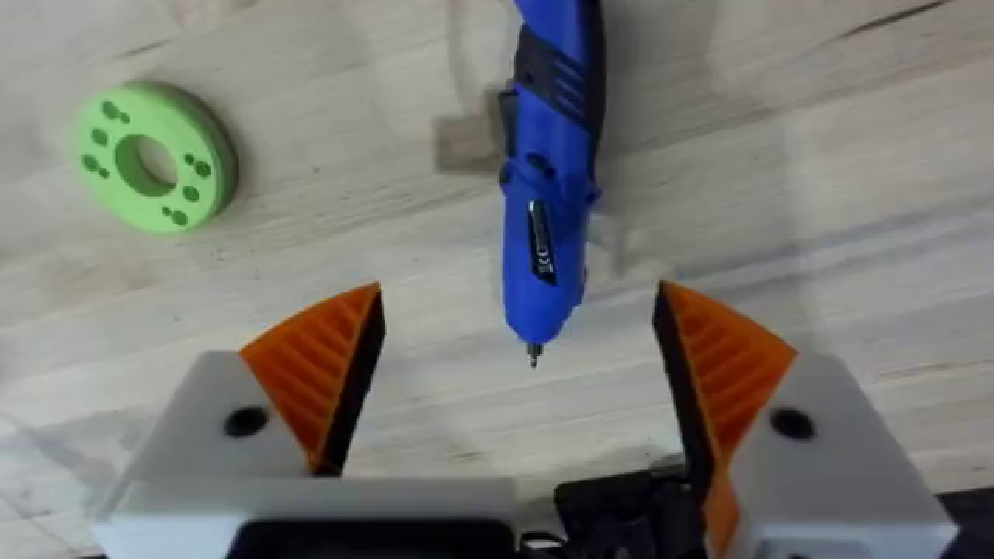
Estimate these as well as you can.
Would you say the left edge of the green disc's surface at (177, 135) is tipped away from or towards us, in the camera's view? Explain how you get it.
Normal (right, down, forward): [-0.09, 0.46, -0.88]
Result: away
